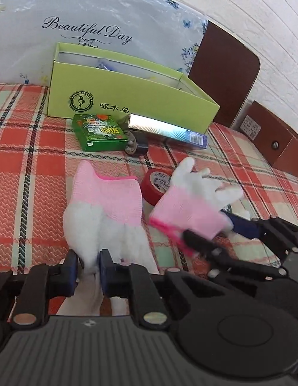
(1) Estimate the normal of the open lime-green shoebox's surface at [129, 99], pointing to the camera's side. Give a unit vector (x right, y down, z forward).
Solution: x=0.24, y=0.77, z=-0.59
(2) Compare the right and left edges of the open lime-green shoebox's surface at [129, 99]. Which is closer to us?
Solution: the left edge
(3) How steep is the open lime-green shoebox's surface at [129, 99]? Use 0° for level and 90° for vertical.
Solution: 89°
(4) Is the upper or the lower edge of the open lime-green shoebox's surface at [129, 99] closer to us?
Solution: the upper edge
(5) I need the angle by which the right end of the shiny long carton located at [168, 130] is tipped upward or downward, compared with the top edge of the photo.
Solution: 18° downward
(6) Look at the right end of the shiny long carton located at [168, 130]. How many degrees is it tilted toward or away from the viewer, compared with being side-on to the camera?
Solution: 31° away from the viewer
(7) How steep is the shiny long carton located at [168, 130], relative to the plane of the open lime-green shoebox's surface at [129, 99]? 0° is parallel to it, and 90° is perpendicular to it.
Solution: 3°
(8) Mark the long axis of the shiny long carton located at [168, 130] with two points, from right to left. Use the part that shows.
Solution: [207, 144] and [128, 118]
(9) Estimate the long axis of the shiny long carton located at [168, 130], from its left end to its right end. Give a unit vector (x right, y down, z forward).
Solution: x=0.87, y=0.15, z=0.47
